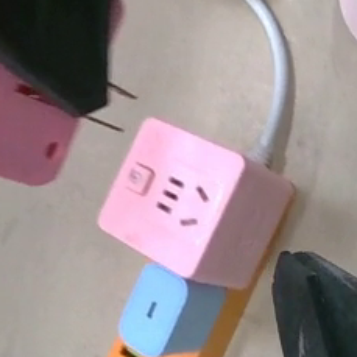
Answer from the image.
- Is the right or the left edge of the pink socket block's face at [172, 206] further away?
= left
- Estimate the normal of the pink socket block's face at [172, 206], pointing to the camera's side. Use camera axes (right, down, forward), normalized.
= x=-0.46, y=-0.21, z=-0.86
